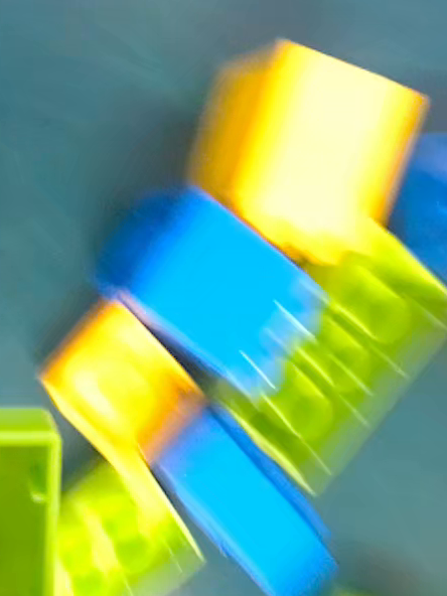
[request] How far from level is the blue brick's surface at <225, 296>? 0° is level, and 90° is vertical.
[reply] 5°.
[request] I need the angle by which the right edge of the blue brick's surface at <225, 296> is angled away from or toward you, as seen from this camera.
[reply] Away from me by 25°.
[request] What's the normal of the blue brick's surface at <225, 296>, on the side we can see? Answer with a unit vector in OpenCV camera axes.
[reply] (0.41, 0.09, -0.91)
